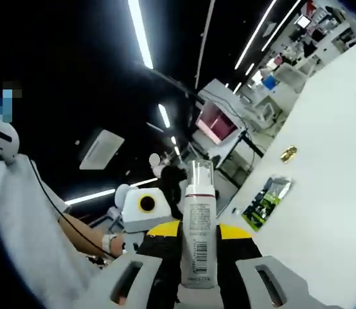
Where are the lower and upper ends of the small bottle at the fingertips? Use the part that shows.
(200, 288) and (199, 160)
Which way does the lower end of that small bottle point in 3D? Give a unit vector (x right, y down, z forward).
x=-0.10, y=0.74, z=-0.66
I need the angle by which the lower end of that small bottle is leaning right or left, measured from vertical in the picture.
0 degrees.
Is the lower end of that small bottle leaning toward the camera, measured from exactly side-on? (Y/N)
Y
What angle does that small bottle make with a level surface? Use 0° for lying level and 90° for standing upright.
30 degrees.
